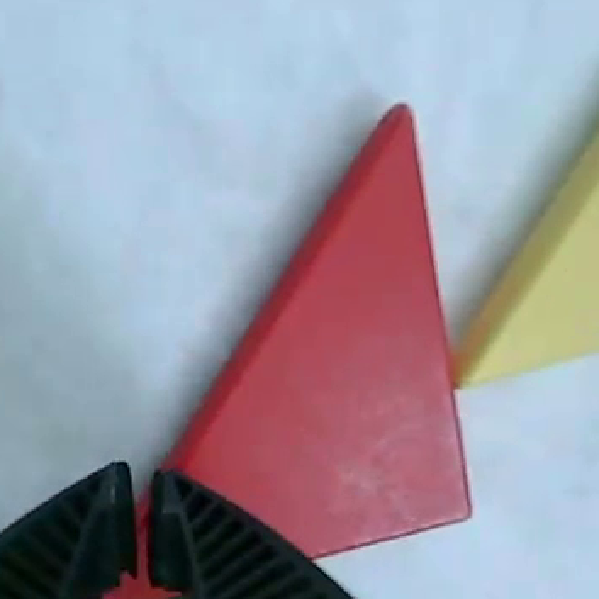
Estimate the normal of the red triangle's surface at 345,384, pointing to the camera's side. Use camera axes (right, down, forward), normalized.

x=0.22, y=0.16, z=-0.96

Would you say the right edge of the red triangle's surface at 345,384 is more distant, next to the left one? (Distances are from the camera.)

Yep

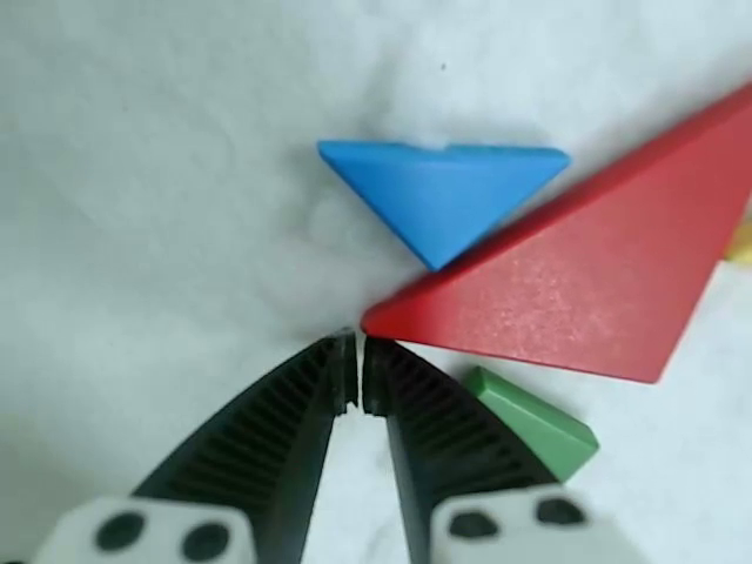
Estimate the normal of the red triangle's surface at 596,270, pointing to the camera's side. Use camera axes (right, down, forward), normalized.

x=0.00, y=0.39, z=-0.92

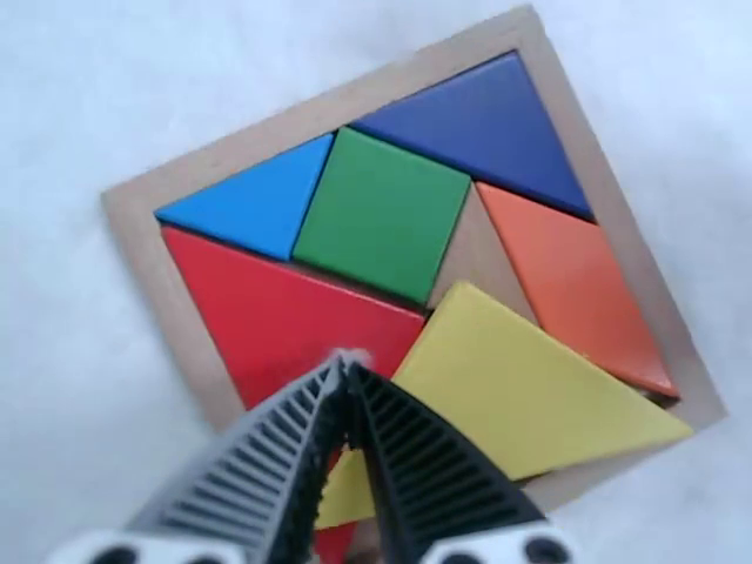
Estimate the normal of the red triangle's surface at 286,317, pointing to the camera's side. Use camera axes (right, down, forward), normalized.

x=0.02, y=0.03, z=-1.00

